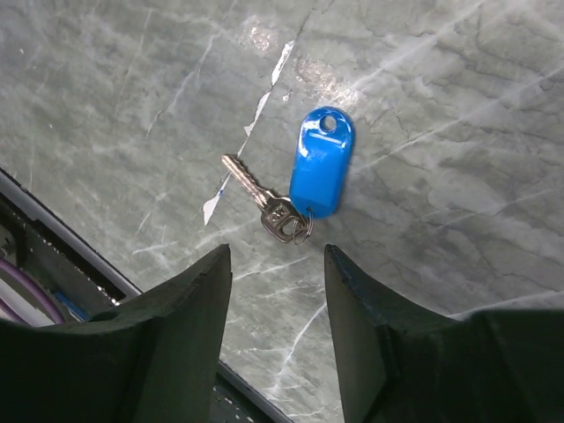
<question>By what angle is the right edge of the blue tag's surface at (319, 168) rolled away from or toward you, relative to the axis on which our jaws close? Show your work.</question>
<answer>Normal (right, down, forward): [-0.39, 0.38, -0.84]
Line between the fingertips: [1.00, 0.00, -0.03]
Result: 22° toward me</answer>
